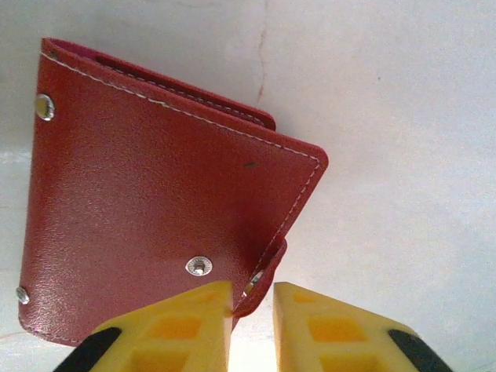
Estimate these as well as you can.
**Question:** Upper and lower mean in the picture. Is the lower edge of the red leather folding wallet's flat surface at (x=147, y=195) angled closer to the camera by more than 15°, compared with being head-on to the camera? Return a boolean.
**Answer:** False

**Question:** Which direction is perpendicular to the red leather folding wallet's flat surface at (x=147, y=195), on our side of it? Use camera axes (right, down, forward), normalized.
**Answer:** x=0.06, y=0.44, z=-0.90

